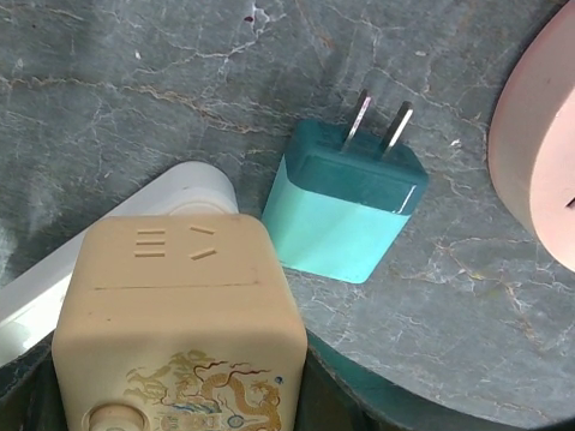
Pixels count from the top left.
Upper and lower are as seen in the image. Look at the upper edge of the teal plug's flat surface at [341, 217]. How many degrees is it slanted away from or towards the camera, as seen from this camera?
Towards the camera by 34 degrees
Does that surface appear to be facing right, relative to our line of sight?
Yes
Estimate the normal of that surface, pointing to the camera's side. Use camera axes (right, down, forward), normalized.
x=0.08, y=0.55, z=-0.83
